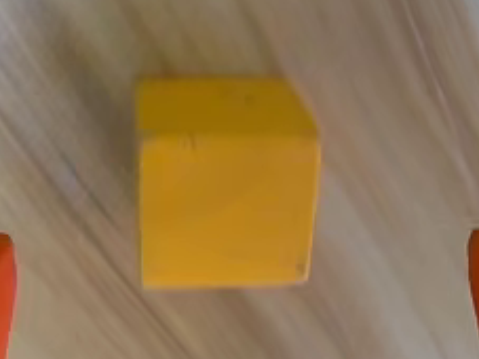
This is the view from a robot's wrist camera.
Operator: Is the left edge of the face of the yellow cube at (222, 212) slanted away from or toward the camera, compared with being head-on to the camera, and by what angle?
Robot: Toward by 7°.
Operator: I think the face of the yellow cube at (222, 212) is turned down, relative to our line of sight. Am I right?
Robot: Yes.
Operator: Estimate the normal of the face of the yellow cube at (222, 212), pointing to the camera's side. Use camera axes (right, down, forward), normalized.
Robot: (0.13, 0.40, -0.91)
